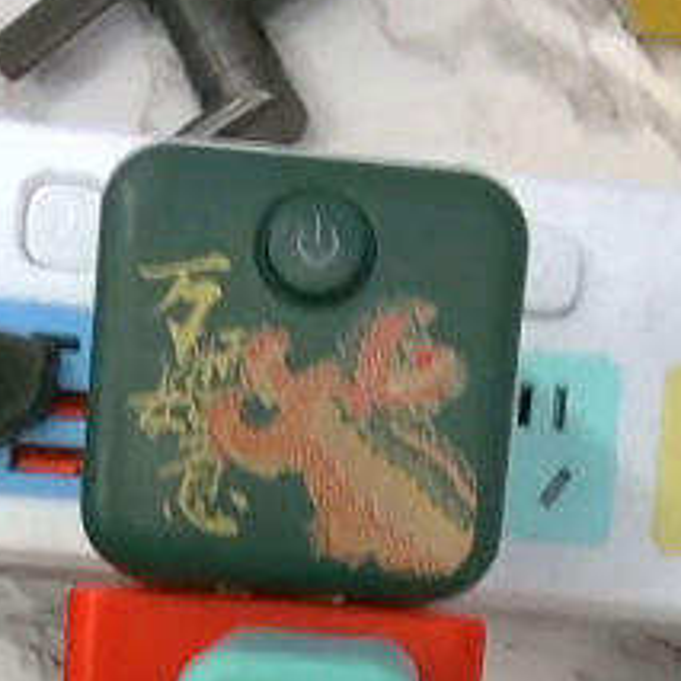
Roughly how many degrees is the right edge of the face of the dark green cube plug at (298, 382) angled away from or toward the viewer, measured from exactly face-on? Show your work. Normal (right, down, forward): [0.07, -0.19, -0.98]
Result: 2° away
